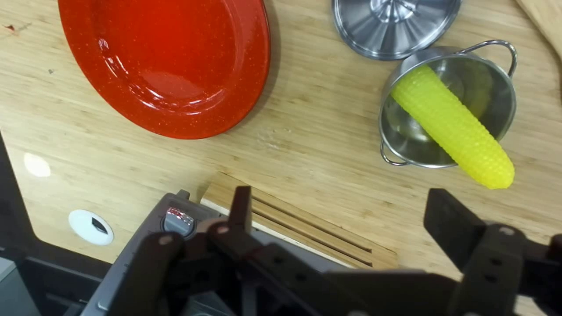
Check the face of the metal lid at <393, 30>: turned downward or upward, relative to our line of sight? down
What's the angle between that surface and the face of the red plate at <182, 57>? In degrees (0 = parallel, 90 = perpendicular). 2°
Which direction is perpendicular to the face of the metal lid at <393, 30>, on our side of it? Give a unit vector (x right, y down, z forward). x=-0.24, y=0.49, z=-0.84
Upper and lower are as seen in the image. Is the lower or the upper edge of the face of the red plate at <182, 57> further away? lower
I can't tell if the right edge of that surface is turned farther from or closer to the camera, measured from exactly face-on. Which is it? closer
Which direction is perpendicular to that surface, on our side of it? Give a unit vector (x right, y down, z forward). x=-0.24, y=0.51, z=-0.82
